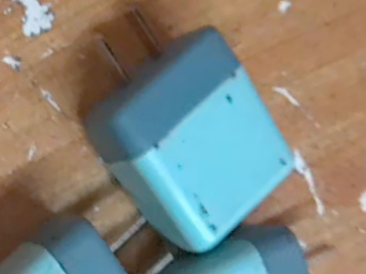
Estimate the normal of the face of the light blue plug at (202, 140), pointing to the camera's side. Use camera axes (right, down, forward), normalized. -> (0.47, -0.03, -0.88)
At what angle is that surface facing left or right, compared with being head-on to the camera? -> Right by 30°
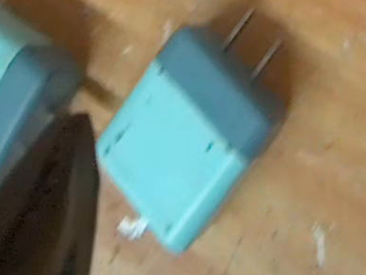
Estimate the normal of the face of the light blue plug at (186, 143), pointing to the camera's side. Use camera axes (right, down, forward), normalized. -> (-0.36, 0.09, -0.93)
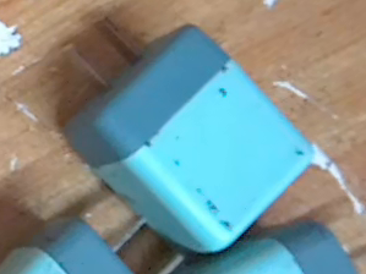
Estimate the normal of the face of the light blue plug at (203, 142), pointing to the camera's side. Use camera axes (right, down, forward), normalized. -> (0.48, -0.12, -0.87)
